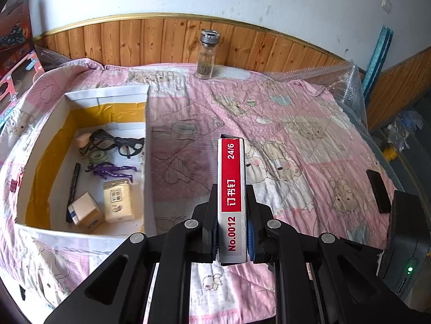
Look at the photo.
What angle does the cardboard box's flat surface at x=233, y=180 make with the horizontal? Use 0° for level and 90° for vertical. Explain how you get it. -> Normal (right, down, forward): [-0.06, -0.28, -0.96]
Up: [0.15, -0.60, -0.78]
Result: 24 degrees
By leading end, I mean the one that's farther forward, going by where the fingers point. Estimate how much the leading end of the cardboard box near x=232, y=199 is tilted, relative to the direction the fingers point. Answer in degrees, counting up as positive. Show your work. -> Ends: upper x=231, y=135; lower x=233, y=263
Axis, lower to upper (right, down, forward): [0.01, -0.97, 0.24]
Fingers: [0.07, -0.36, 0.93]
Result: 55
